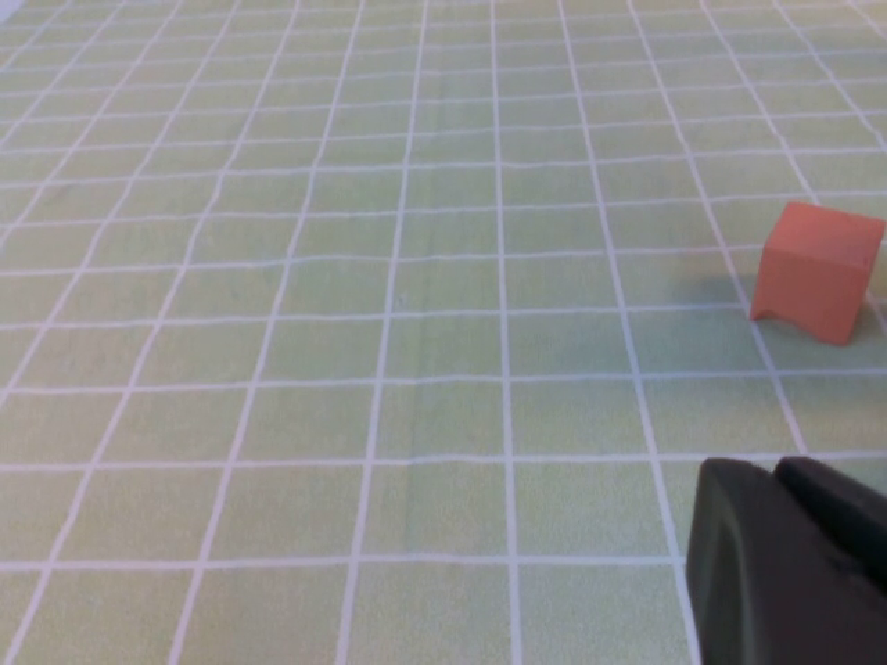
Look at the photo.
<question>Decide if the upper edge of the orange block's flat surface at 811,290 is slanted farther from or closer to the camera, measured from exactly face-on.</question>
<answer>closer</answer>
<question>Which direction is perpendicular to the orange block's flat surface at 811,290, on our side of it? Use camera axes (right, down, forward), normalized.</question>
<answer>x=-0.50, y=0.55, z=-0.67</answer>
